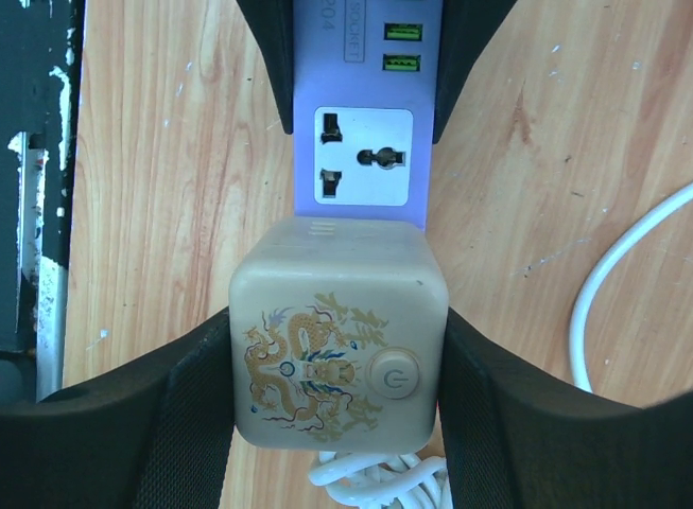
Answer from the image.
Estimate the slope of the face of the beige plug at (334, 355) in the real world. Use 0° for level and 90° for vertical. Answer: 4°
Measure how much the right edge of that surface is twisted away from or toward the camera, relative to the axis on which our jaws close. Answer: 1° toward
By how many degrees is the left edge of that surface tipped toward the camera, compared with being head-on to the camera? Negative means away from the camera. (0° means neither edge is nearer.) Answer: -4
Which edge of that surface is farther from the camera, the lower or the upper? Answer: lower
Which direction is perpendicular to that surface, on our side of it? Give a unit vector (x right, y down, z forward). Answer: [-0.04, 0.25, -0.97]
